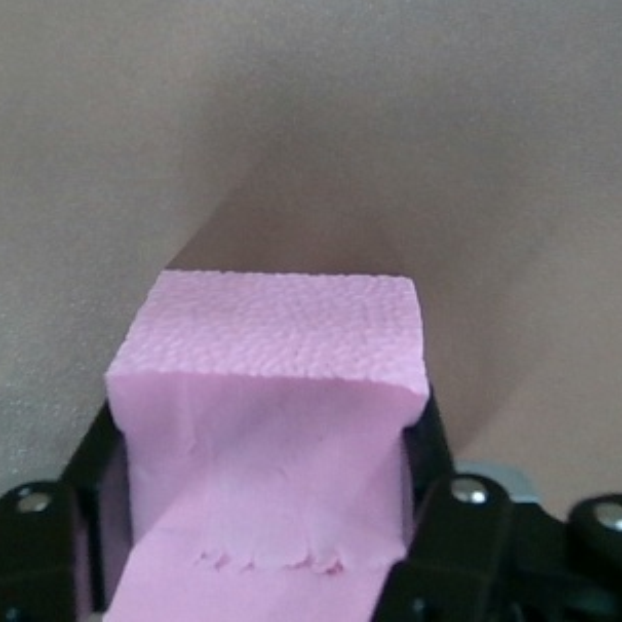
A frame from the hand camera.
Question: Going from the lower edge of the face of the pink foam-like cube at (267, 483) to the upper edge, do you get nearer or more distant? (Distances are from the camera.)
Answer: Nearer.

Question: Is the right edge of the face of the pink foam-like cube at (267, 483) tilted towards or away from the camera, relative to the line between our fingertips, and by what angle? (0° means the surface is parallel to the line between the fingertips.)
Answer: 2° towards the camera.

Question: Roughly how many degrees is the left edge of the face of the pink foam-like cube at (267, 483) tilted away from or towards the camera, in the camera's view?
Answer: 6° away from the camera.

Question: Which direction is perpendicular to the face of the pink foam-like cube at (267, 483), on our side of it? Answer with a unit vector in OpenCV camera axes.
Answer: x=-0.05, y=0.30, z=-0.95

